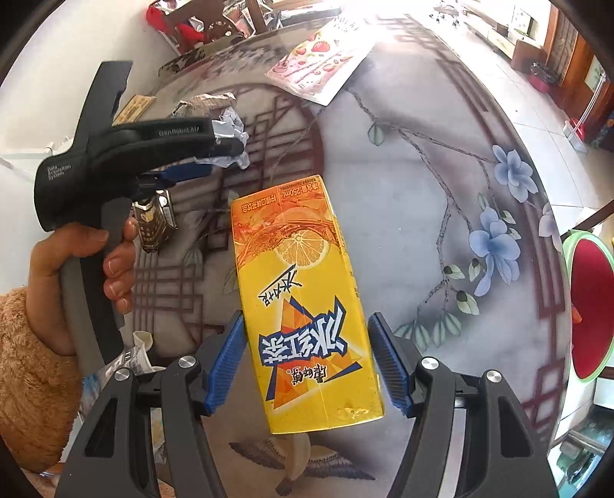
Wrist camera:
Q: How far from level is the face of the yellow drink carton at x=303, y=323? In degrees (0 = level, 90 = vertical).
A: 8°
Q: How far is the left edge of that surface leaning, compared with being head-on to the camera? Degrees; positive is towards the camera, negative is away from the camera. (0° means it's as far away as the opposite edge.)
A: -11
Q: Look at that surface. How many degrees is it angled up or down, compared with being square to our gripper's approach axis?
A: up by 35°
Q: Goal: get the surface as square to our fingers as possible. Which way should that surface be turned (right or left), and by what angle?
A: turn it right by 13°
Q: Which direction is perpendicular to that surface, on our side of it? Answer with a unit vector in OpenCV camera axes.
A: (-0.18, -0.38, -0.91)
